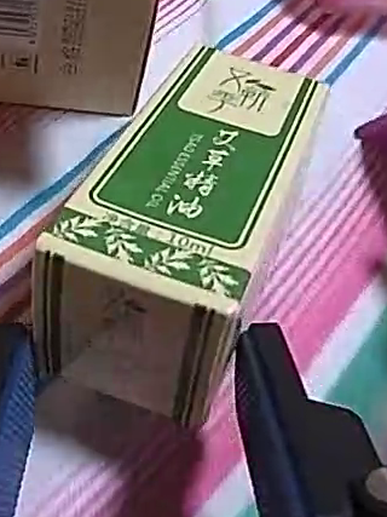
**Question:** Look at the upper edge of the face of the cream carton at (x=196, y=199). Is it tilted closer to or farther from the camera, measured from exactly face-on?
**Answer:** farther

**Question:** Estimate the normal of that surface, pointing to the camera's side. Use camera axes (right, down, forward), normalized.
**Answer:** [0.12, -0.65, -0.75]

